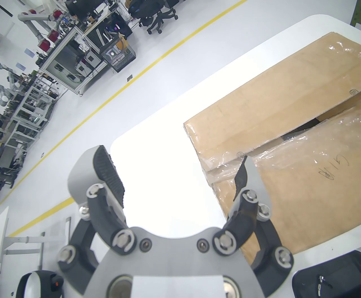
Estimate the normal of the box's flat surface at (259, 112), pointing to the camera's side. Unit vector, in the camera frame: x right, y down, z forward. (-0.46, -0.38, -0.80)
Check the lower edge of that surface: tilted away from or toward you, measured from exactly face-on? toward me
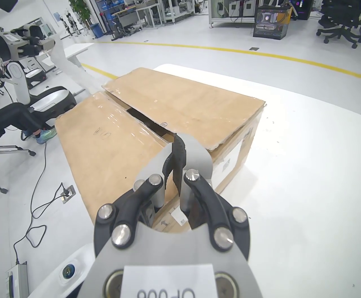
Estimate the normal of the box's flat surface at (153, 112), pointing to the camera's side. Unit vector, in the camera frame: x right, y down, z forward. (-0.16, -0.59, -0.79)
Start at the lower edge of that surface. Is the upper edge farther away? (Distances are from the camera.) yes
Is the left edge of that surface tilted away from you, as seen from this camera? yes
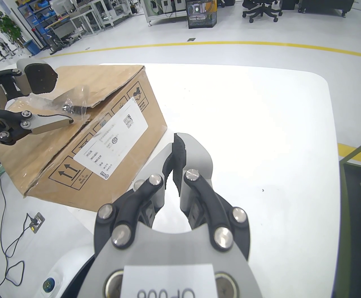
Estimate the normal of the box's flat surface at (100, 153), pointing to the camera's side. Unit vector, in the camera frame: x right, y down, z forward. (0.87, 0.30, -0.39)
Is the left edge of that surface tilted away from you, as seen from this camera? no
